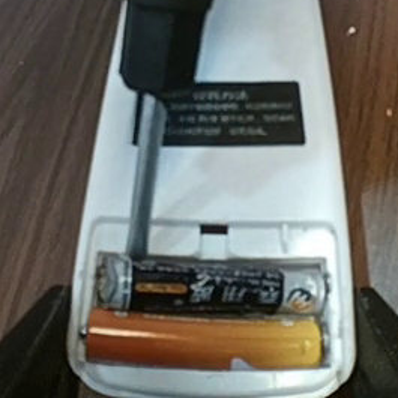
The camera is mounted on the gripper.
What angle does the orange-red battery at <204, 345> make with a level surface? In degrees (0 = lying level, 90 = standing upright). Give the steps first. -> Ends: right <322, 347>; left <86, 333>
Axis, left to right (right, down, forward): x=1.00, y=0.08, z=0.02
Up: x=-0.39, y=-0.35, z=-0.85
Result: 25 degrees
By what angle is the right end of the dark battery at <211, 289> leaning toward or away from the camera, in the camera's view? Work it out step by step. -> Ends: right <326, 288>; left <96, 283>
Axis, left to right (right, down, forward): x=1.00, y=0.03, z=0.01
Result: 2 degrees away
